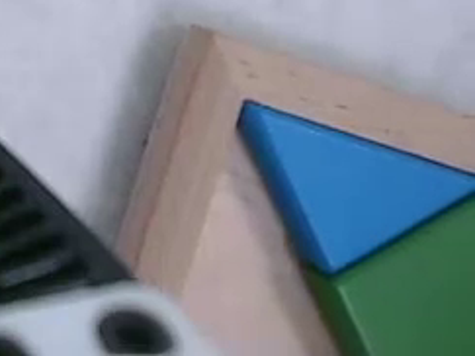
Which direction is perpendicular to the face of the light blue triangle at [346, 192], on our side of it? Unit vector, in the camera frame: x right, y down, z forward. x=0.49, y=0.24, z=-0.84
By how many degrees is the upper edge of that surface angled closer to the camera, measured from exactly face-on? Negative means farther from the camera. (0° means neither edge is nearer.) 17
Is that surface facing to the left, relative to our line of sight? No
